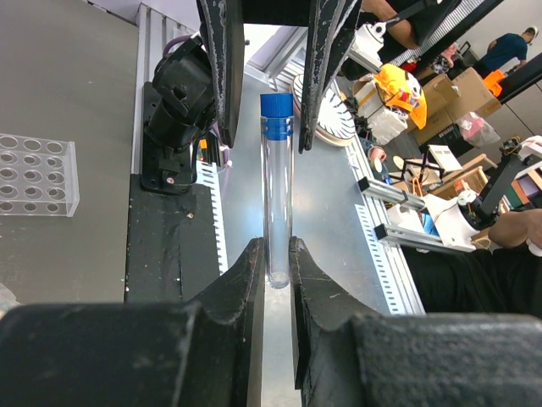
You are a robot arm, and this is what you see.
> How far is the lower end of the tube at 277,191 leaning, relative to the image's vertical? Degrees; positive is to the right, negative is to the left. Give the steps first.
Ends: lower 279,287; upper 275,93
Result: 1
